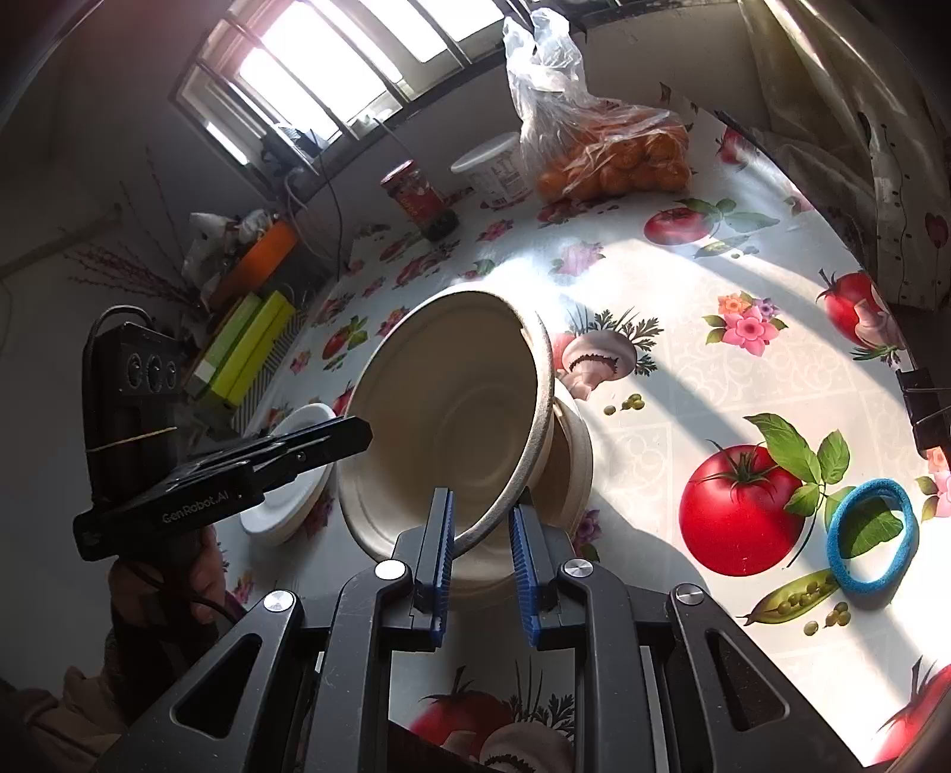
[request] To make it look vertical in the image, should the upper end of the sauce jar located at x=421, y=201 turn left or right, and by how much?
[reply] Turn it 36 degrees right
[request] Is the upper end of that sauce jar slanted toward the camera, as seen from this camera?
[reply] Yes
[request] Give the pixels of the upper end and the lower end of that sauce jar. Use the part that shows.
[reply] x=396, y=167 and x=446, y=236
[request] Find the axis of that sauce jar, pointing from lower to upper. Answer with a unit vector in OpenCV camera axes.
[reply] (-0.49, -0.59, -0.64)
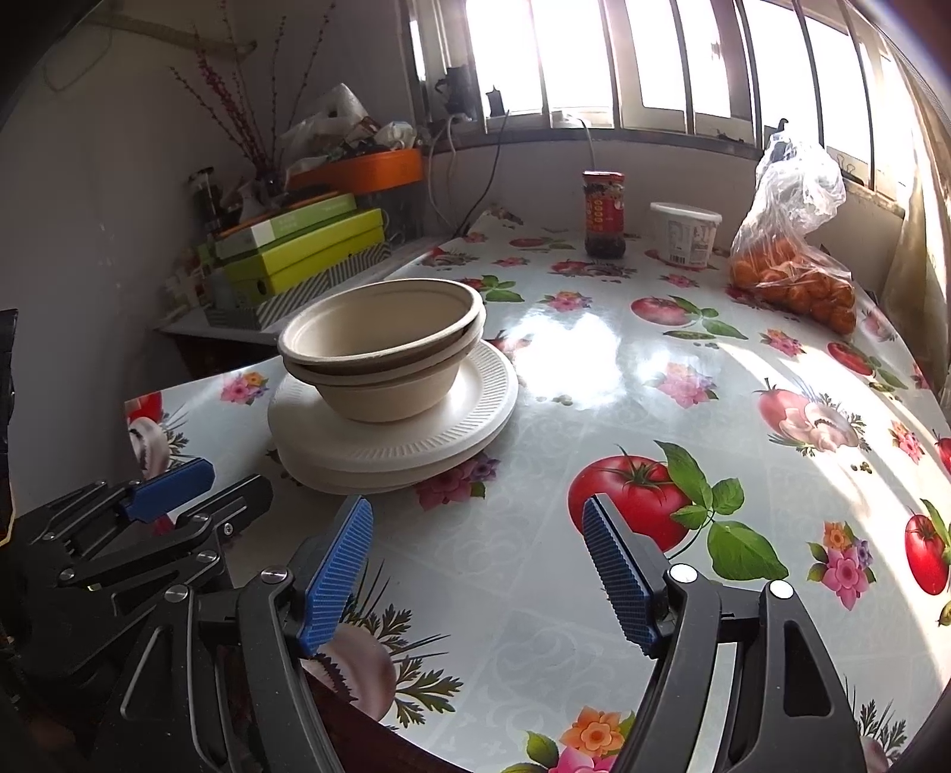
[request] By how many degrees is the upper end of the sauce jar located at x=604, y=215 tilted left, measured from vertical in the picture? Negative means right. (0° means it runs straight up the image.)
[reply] 3
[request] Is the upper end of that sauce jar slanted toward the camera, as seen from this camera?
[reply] Yes
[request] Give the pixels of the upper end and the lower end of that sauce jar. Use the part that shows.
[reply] x=601, y=171 and x=605, y=258
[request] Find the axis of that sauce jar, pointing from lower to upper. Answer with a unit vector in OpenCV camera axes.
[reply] (-0.15, -0.81, -0.57)
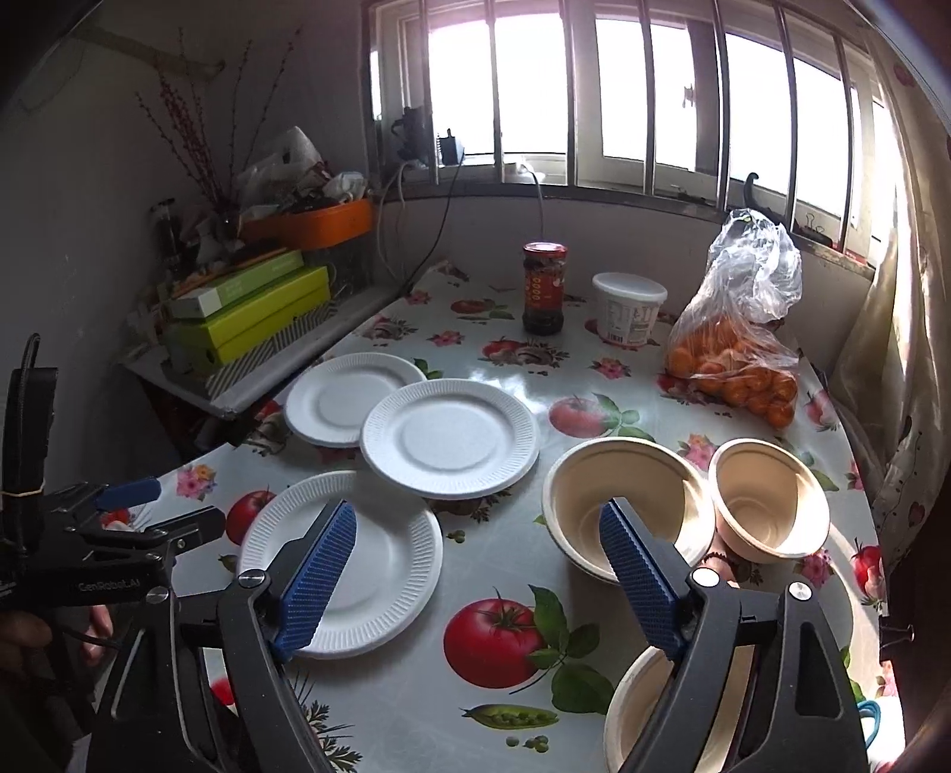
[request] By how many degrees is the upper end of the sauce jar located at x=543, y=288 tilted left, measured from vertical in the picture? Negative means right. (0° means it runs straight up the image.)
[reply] -3
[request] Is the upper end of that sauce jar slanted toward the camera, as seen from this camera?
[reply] Yes
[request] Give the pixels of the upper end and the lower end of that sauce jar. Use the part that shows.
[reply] x=545, y=241 and x=540, y=336
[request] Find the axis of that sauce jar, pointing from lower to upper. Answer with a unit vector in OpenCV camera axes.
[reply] (-0.03, -0.83, -0.55)
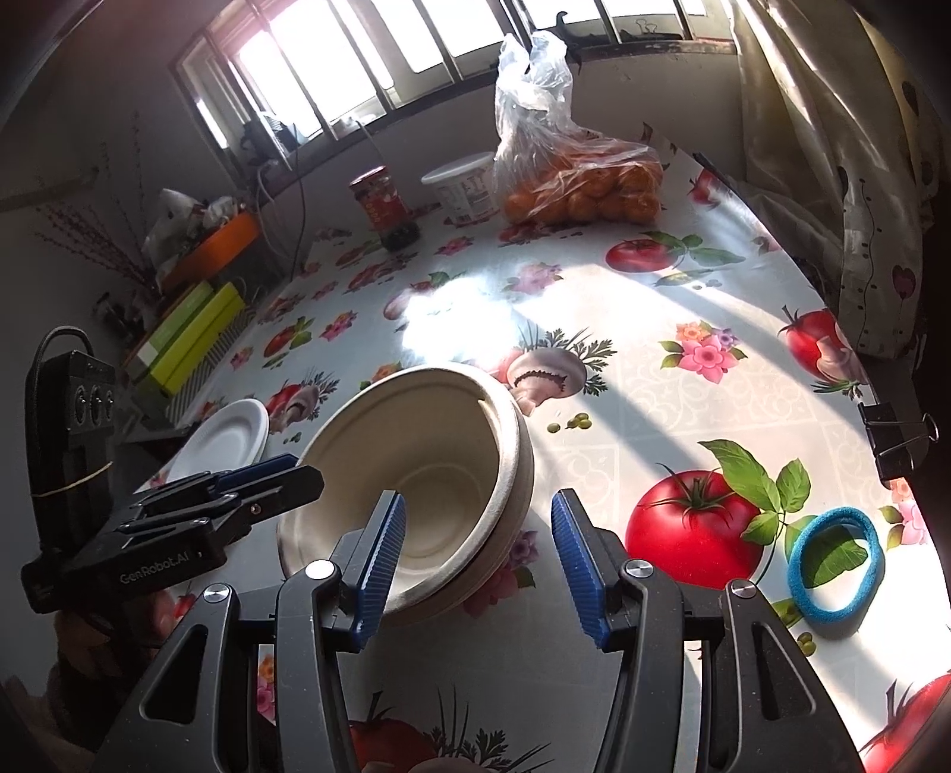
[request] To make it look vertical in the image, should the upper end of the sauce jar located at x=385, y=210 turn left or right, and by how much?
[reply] Turn it 29 degrees right
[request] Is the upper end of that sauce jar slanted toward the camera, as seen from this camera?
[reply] Yes
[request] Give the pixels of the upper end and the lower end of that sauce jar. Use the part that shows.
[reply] x=364, y=173 and x=406, y=247
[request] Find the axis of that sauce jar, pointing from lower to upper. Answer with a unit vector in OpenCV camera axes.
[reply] (-0.37, -0.66, -0.66)
